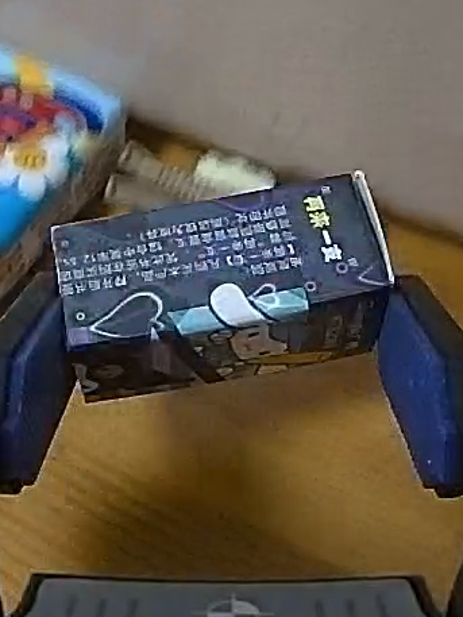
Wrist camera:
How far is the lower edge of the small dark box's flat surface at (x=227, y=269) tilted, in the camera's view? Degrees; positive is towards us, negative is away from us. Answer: 33
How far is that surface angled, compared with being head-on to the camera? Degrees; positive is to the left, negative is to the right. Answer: 2
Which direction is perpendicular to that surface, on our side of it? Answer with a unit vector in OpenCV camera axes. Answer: [-0.02, -0.51, -0.86]
